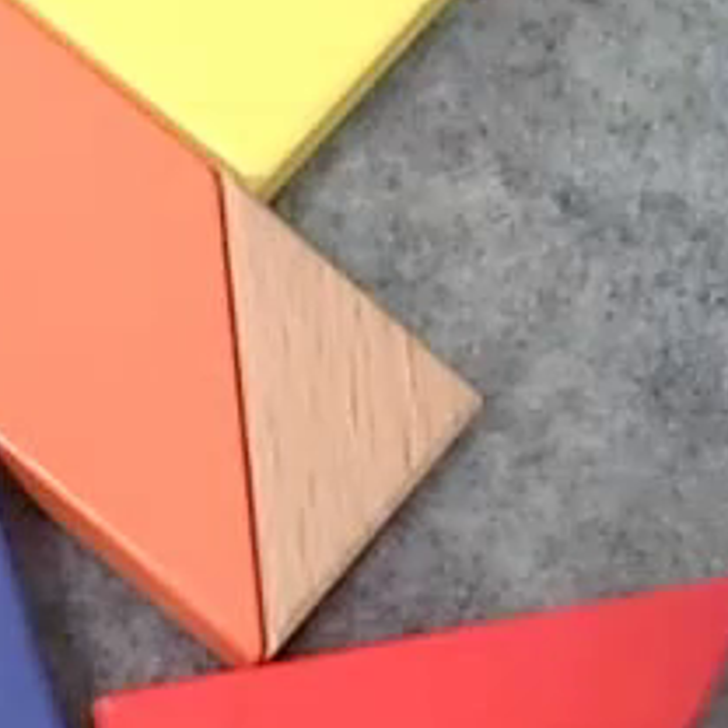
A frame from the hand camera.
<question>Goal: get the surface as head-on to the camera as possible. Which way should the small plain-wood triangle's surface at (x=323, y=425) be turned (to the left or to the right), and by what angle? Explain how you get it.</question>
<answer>Normal (right, down, forward): x=0.27, y=-0.36, z=-0.89
Result: turn it 15 degrees to the left</answer>
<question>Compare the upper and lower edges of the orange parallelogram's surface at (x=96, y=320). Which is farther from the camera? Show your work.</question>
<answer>Normal (right, down, forward): x=0.25, y=-0.35, z=-0.90
Result: the upper edge</answer>
